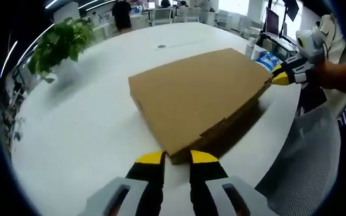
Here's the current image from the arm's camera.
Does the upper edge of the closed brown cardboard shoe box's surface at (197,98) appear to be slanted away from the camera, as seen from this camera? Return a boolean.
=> true
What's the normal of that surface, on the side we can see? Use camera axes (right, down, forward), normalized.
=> x=-0.03, y=-0.59, z=-0.80
